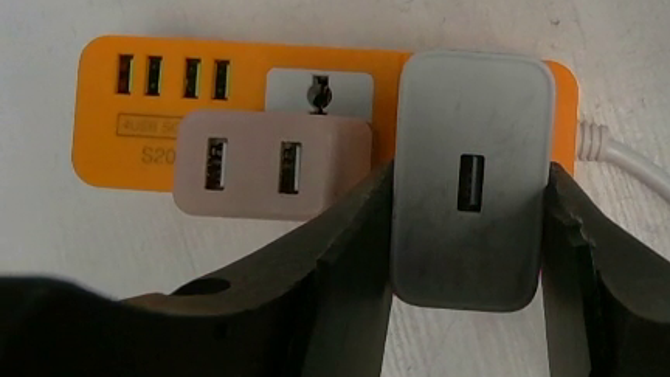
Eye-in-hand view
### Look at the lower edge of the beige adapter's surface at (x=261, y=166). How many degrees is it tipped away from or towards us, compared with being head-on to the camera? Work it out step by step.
Normal (right, down, forward): (-0.27, 0.09, -0.96)
Result: Away by 4 degrees

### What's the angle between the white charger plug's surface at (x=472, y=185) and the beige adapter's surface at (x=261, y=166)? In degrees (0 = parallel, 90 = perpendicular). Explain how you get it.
Normal (right, down, forward): (-0.22, 0.17, -0.96)
Other normal: (-0.27, 0.09, -0.96)
Result: 5 degrees

